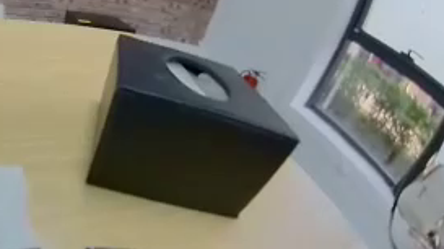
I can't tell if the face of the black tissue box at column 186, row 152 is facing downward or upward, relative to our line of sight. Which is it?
downward

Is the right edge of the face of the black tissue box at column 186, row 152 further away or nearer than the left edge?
further away

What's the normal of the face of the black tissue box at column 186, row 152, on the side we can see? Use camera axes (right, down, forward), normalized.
[0.32, 0.53, -0.79]

